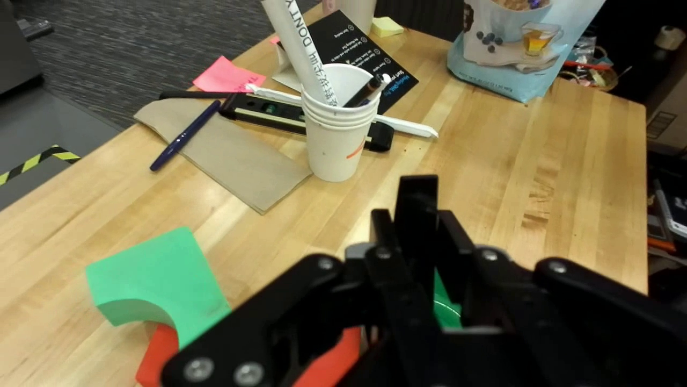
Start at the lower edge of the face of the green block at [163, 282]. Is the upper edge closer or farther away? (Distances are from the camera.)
farther away

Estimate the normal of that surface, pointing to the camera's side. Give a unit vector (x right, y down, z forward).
x=0.07, y=-0.66, z=-0.75

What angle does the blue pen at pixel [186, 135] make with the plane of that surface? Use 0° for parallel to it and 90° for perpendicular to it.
0°

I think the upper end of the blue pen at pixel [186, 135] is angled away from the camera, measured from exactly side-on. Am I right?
yes

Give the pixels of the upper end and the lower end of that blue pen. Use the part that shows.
[220, 101] and [151, 170]

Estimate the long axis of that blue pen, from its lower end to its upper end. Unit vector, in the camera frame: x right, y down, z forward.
x=0.34, y=-0.69, z=0.64

